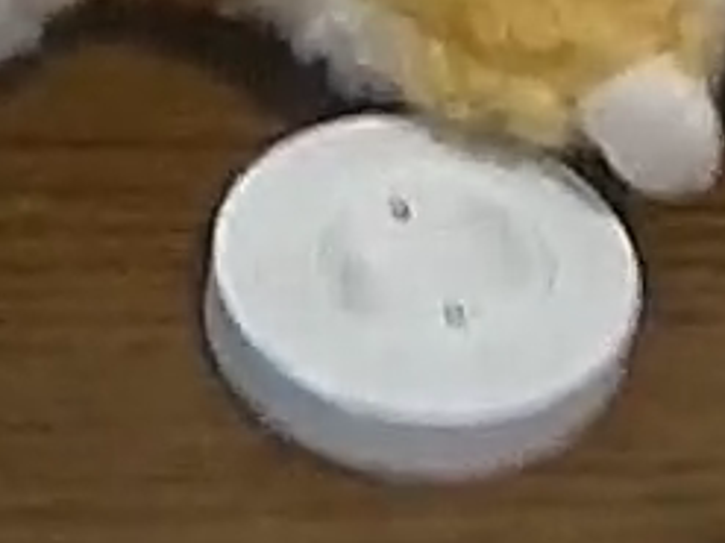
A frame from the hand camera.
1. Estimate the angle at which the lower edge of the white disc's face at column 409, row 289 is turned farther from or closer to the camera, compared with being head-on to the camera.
39 deg closer to the camera.
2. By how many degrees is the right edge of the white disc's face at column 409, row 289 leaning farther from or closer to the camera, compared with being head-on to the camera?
7 deg farther from the camera.
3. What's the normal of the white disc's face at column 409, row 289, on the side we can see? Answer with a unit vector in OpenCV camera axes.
(0.09, -0.64, -0.77)
